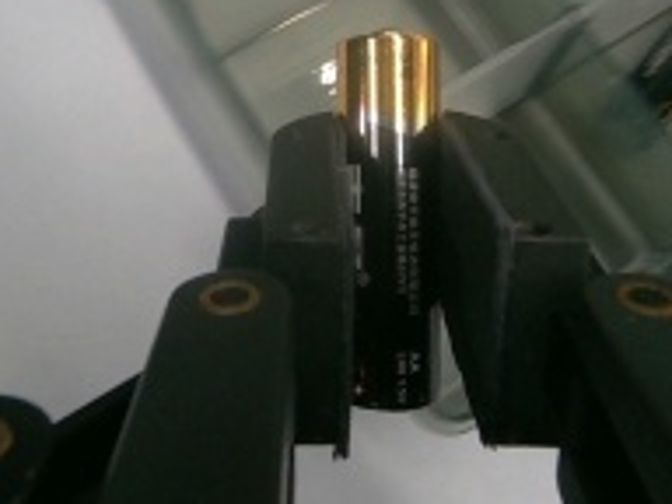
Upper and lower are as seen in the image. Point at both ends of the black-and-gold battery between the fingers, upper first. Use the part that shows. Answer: (386, 32) and (393, 408)
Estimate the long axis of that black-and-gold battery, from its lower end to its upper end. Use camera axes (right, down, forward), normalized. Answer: [0.00, -1.00, 0.01]
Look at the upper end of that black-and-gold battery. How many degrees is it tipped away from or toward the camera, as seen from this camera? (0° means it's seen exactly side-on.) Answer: away by 4°
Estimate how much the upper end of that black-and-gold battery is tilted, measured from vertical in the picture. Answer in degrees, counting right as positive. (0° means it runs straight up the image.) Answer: -1
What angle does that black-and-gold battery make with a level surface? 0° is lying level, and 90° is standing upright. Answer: 8°
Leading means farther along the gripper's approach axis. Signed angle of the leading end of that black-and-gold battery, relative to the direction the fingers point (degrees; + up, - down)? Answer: 63
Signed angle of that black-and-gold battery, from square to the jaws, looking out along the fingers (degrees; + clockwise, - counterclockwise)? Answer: 0
